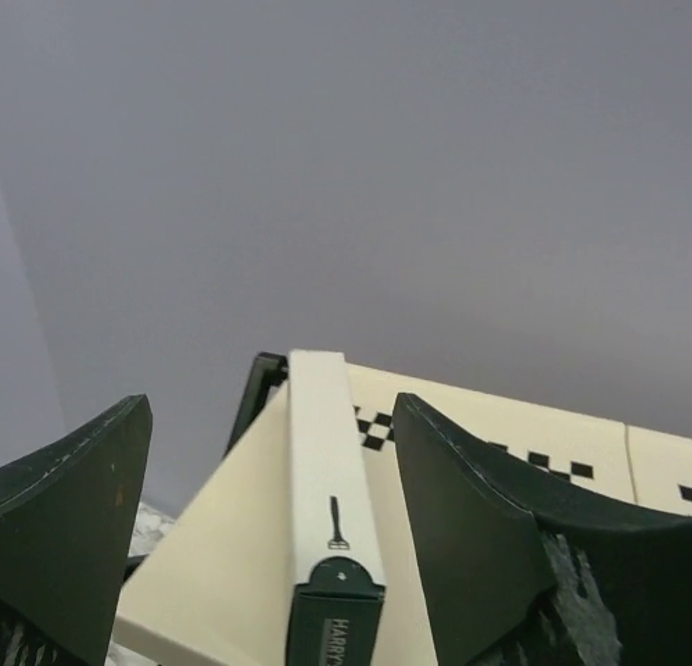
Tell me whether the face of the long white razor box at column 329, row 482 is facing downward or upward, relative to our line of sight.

up

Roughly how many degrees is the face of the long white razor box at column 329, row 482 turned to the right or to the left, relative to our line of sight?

6 degrees right

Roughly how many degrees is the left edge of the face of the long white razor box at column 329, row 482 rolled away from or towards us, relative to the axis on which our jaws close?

3 degrees towards

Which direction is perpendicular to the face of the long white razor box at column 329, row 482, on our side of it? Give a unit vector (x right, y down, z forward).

x=0.08, y=-0.88, z=-0.47

